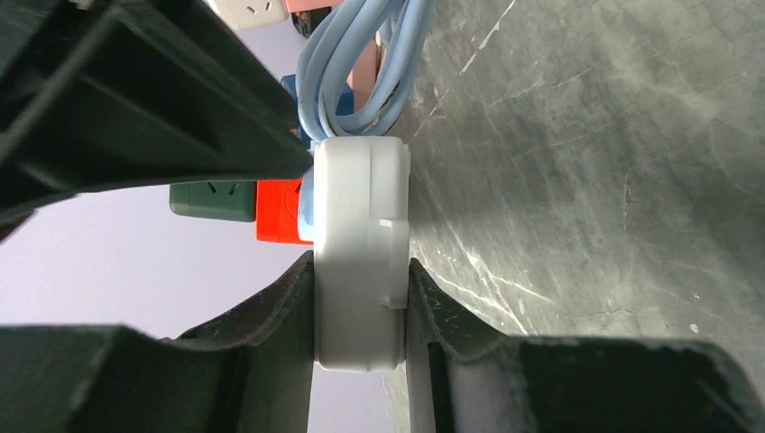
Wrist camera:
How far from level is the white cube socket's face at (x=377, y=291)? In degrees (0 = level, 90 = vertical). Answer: 72°
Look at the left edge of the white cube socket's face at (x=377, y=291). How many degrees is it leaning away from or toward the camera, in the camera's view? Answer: away from the camera by 4°
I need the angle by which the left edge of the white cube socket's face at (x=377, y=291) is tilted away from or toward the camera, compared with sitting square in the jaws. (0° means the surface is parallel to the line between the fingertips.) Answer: away from the camera by 3°
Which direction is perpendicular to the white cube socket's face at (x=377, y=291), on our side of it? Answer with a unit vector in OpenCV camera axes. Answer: x=-0.06, y=0.03, z=-1.00
